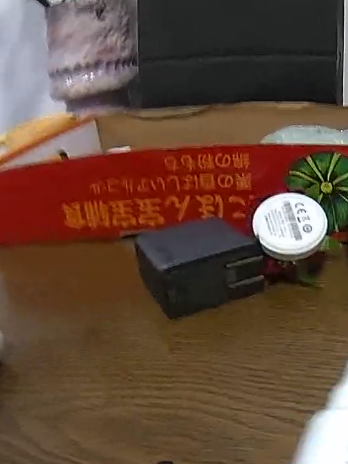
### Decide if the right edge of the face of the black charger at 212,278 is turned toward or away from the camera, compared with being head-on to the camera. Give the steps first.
Normal (right, down, forward): [0.32, 0.27, -0.91]
Result: Away

